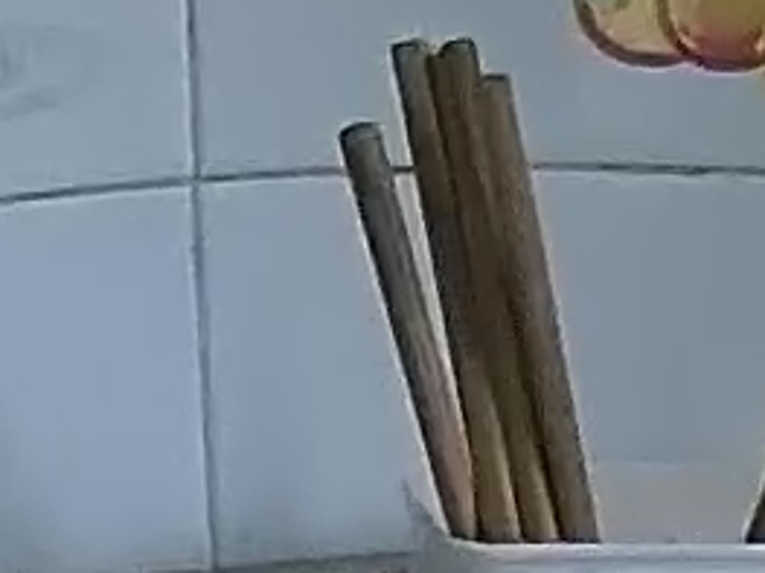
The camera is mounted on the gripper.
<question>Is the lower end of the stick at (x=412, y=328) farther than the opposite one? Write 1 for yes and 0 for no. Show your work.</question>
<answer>Ends: lower (x=466, y=537); upper (x=357, y=121)
Axis, upper to lower (right, down, forward): [0.23, 0.87, 0.44]
Result: 1</answer>
